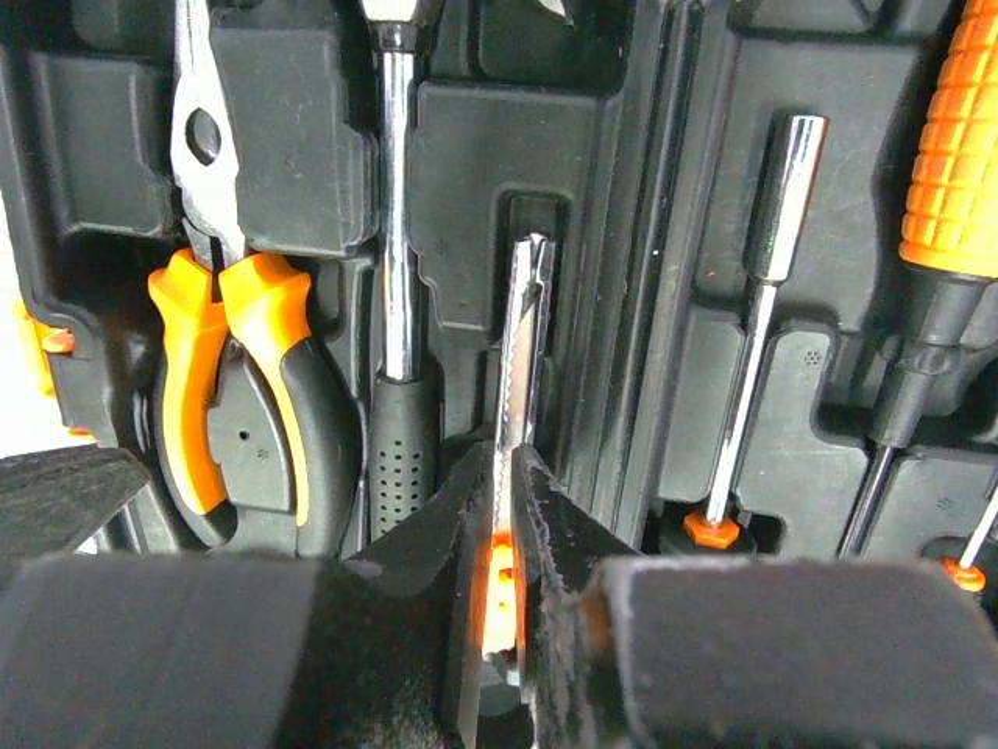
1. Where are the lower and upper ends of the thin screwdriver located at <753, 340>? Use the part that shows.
<708, 547> and <801, 114>
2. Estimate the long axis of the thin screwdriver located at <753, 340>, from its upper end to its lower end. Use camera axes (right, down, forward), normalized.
(-0.04, 0.92, 0.38)
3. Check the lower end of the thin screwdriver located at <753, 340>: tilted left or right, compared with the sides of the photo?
left
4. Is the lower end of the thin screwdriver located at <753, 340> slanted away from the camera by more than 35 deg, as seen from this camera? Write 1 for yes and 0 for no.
0
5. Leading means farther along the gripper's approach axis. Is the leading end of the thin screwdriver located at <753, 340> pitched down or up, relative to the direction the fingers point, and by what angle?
63 deg up
